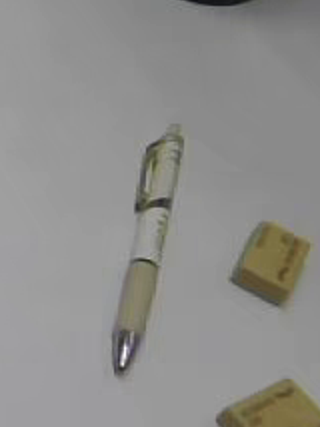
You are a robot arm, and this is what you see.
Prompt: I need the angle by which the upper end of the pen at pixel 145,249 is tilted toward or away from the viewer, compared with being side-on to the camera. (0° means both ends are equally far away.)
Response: away by 43°

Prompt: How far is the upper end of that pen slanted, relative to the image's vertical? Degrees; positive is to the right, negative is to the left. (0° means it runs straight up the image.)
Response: 11

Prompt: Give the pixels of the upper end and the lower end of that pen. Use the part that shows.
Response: 169,123 and 122,374

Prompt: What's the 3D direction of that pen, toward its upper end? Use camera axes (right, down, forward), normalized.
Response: [0.12, -0.71, 0.69]

